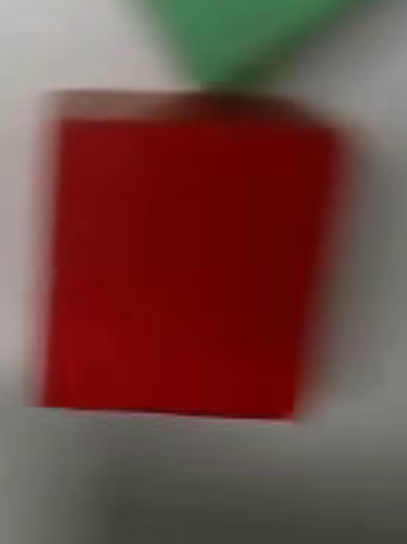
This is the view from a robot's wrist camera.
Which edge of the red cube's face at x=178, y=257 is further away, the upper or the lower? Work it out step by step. Normal (right, down, forward): (0.12, 0.19, -0.97)
Result: Lower
